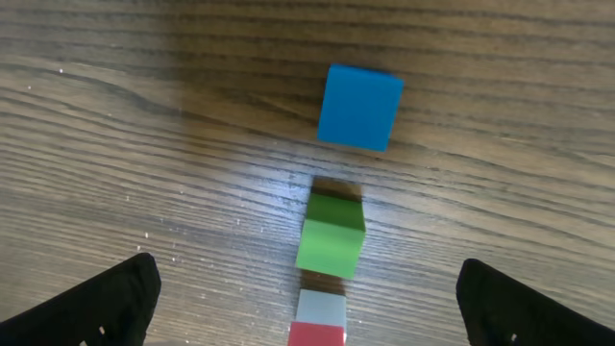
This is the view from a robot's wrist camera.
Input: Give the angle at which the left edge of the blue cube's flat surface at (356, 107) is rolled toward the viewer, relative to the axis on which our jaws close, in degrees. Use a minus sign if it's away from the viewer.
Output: 0
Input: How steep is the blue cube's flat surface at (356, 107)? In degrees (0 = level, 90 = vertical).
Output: 2°
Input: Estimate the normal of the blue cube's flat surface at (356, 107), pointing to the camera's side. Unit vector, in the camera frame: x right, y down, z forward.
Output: [-0.08, 0.33, -0.94]
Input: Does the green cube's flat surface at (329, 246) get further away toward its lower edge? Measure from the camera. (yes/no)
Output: yes
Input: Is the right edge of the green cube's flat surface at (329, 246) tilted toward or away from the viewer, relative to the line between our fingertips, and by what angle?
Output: 0°
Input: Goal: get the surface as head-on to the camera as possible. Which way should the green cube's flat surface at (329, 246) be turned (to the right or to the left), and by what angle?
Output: turn it right by 1°
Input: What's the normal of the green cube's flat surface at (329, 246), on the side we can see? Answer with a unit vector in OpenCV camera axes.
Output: [-0.07, 0.36, -0.93]
